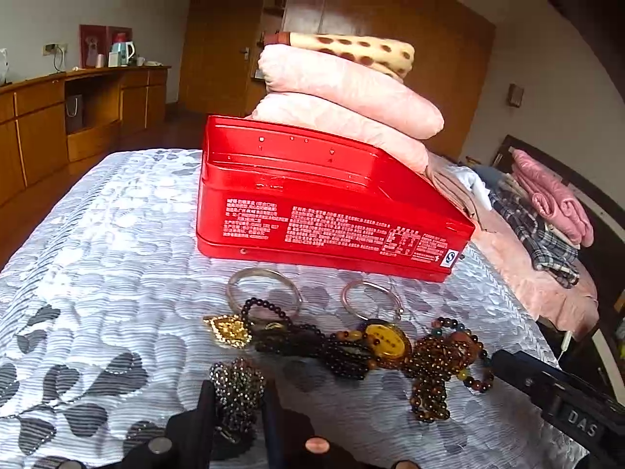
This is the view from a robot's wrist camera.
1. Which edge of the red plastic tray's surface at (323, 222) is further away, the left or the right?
Right.
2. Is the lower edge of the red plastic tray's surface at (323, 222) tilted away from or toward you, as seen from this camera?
Away.
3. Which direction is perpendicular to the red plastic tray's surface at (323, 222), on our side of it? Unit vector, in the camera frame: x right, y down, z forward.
(0.26, 0.53, -0.81)
